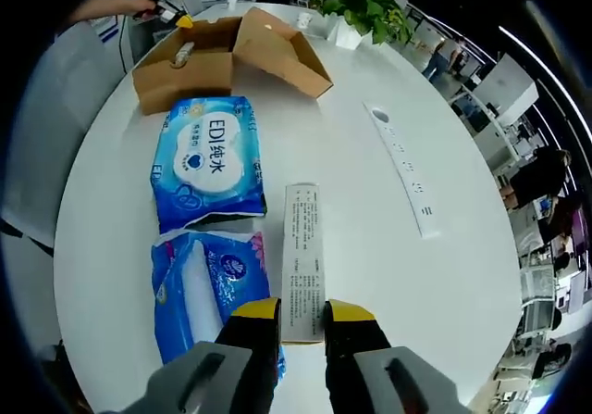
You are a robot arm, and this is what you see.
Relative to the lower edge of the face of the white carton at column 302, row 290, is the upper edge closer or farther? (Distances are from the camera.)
farther

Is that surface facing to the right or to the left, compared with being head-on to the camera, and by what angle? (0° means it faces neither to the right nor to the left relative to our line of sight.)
1 deg to the right

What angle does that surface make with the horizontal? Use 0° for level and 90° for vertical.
17 deg

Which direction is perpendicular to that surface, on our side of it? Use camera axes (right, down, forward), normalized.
(0.00, -0.58, -0.81)

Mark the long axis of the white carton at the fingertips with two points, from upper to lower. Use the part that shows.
column 305, row 183 and column 300, row 343

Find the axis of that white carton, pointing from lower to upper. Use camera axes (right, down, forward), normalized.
(0.05, -0.83, 0.56)

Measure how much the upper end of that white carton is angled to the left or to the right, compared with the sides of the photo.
2 deg to the right

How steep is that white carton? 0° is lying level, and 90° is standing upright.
9 deg

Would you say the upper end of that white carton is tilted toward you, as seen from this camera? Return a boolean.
false

